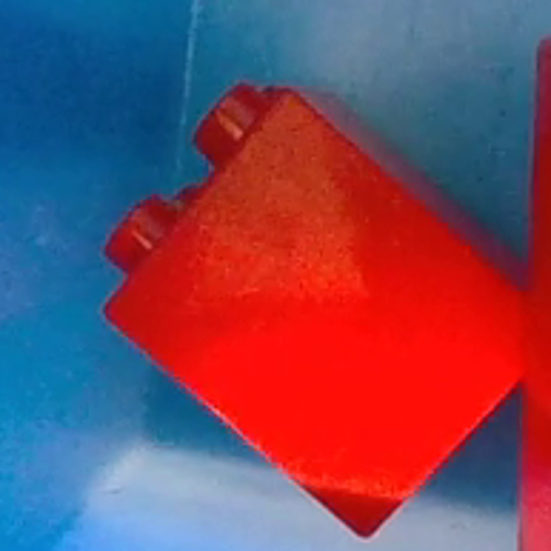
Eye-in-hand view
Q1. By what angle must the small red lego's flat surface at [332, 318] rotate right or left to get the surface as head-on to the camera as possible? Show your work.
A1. Normal (right, down, forward): x=-0.11, y=0.12, z=-0.99
Result: Turn it right by 3°

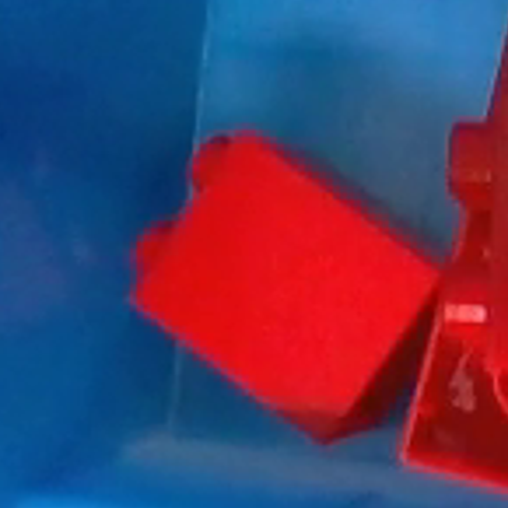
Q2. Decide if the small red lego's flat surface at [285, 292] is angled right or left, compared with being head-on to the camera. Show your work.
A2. Normal (right, down, forward): x=-0.36, y=-0.10, z=-0.93
Result: Left

